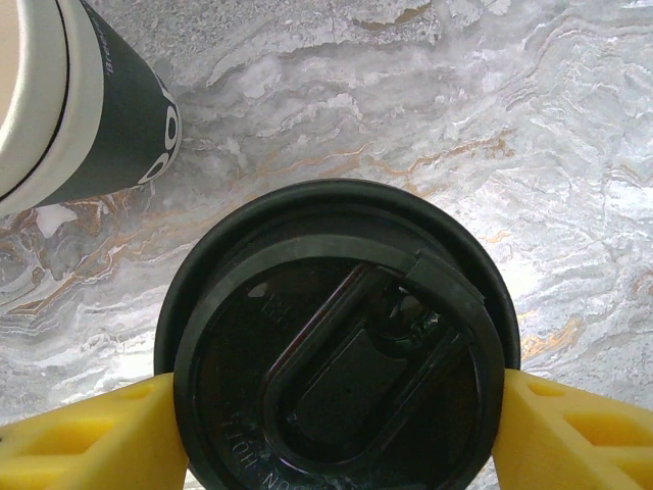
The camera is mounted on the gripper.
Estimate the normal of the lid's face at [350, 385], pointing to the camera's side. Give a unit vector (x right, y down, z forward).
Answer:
x=-0.04, y=0.23, z=-0.97
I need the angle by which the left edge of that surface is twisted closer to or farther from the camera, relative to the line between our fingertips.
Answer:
1° farther.
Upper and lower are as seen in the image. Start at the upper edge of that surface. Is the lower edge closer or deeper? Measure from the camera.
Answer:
Deeper.
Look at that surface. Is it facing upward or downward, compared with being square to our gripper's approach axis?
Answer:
Up.
